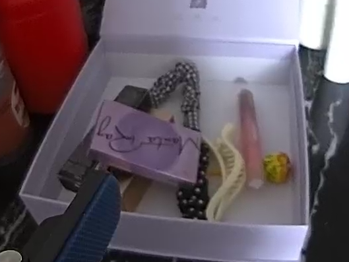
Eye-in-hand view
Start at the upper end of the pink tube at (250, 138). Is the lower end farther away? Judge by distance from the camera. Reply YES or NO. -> NO
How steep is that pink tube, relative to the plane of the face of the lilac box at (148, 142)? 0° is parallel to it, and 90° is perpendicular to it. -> 17°
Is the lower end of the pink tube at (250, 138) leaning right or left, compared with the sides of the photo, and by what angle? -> right by 7°
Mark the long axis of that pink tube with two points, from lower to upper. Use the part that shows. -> (256, 188) and (244, 88)
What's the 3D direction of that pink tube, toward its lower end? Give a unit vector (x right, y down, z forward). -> (-0.07, 0.64, -0.77)
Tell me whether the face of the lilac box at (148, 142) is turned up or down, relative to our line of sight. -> up
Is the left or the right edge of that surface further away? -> the right edge
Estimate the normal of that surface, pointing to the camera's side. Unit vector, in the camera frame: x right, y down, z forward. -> (0.36, -0.46, -0.81)
